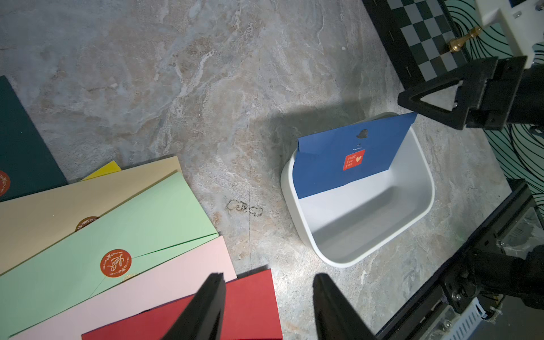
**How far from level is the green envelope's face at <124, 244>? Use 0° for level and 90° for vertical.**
3°

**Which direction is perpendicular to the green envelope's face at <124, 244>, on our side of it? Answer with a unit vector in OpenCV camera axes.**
[0.30, -0.13, -0.95]

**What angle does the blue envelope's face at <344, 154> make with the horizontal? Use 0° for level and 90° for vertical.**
47°

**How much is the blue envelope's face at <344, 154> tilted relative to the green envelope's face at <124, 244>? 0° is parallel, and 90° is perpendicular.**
45°

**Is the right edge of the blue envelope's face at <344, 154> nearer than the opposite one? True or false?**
false

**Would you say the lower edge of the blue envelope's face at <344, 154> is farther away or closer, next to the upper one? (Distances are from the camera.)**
farther away

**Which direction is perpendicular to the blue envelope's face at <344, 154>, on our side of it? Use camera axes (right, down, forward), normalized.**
[0.40, 0.59, -0.70]

